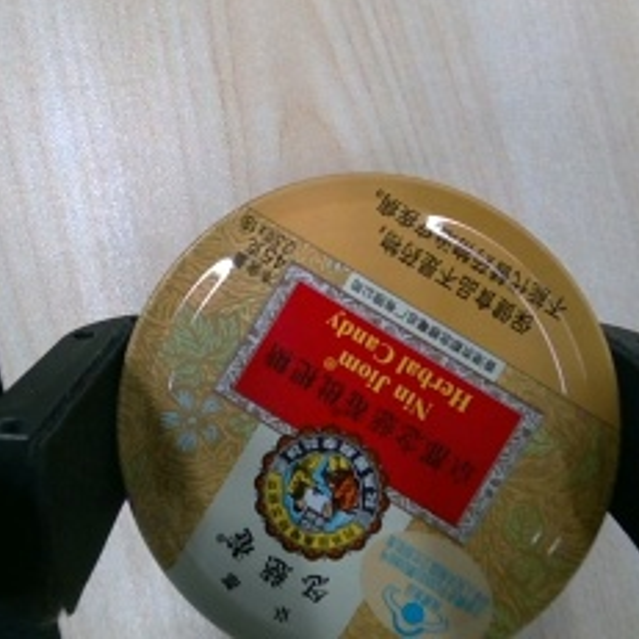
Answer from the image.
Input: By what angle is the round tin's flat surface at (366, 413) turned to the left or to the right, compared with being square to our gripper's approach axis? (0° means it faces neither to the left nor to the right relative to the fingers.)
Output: to the left by 3°
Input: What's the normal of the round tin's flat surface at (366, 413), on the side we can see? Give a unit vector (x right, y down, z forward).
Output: (-0.01, 0.01, -1.00)
